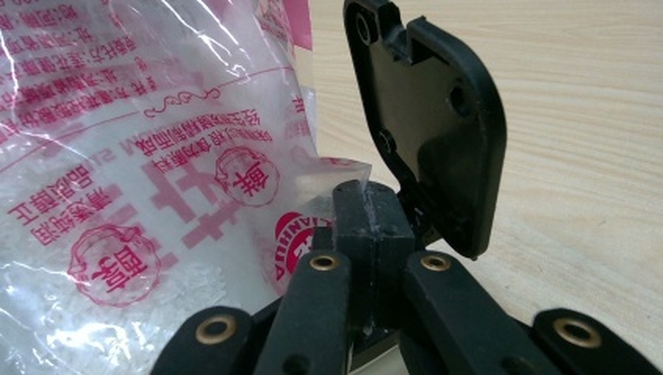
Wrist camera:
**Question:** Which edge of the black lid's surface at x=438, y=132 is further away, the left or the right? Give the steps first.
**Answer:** Normal (right, down, forward): (-0.90, 0.44, -0.04)
Result: Left.

